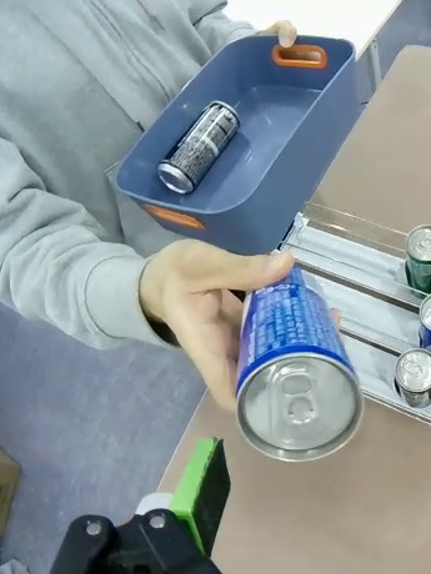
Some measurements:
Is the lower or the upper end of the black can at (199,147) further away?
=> The upper end.
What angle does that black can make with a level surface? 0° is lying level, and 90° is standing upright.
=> 1 degree.
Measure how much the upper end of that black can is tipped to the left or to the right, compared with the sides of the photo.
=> 36 degrees to the right.
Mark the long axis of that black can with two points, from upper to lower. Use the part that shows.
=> (230,106) and (170,189)
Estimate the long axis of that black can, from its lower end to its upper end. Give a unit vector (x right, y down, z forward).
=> (0.49, -0.85, 0.17)
